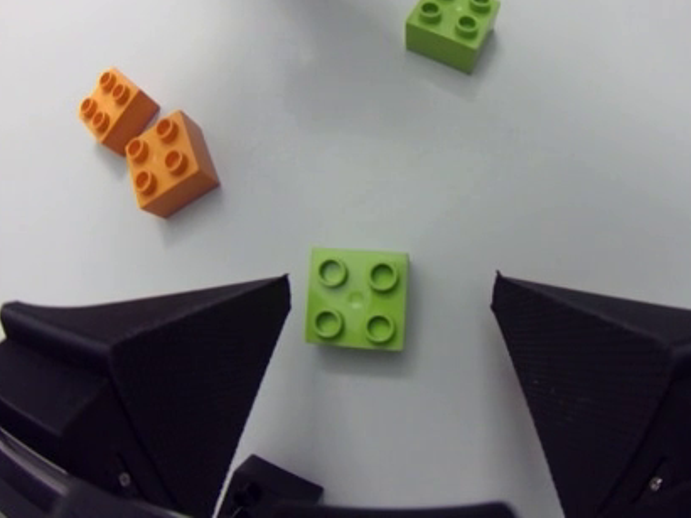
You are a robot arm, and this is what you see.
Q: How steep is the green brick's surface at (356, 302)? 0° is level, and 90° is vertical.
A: 2°.
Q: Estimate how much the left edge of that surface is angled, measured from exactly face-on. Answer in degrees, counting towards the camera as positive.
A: -7
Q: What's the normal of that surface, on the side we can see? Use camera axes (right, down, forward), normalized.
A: x=-0.14, y=-0.12, z=-0.98
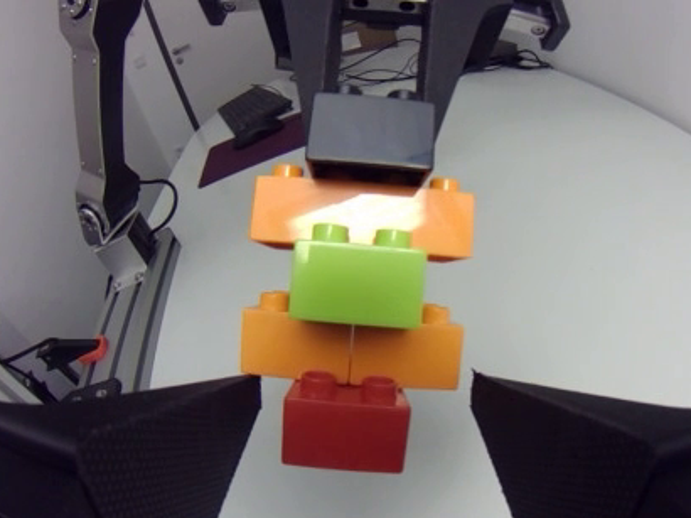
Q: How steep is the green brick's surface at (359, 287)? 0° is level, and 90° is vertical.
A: 52°.
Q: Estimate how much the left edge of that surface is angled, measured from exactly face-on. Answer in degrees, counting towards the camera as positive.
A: 0
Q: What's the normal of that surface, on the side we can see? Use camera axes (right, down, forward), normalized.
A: x=-0.03, y=0.00, z=-1.00
